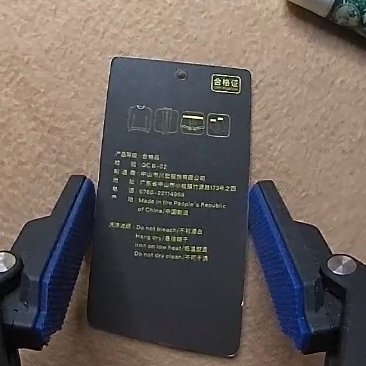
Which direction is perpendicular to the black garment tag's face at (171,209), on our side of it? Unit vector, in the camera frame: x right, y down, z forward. (0.05, -0.10, -0.99)
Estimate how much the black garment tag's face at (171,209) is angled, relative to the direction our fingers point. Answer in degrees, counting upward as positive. 36
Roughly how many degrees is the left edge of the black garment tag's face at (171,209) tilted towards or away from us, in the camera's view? towards us by 1°
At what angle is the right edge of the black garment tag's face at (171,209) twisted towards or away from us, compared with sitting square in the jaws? away from us by 1°
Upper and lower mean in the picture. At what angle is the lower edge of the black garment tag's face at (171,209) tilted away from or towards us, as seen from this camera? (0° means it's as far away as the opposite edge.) towards us by 2°
